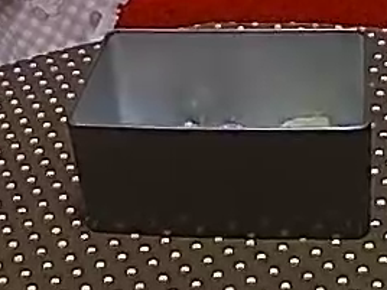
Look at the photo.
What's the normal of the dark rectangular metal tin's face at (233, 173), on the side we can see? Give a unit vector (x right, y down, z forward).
(-0.15, 0.58, -0.80)
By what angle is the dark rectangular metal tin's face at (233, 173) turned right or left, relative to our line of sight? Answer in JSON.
{"direction": "left", "degrees": 8}
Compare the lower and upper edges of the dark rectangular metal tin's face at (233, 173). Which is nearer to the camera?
Upper
